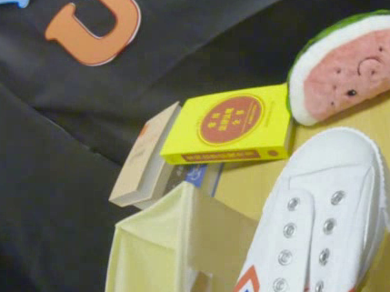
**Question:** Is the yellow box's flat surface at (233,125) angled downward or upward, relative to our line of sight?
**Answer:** Up.

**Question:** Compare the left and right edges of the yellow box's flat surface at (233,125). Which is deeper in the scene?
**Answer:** Left.

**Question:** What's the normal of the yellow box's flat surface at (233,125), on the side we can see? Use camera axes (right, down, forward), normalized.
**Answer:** (-0.51, -0.56, -0.66)

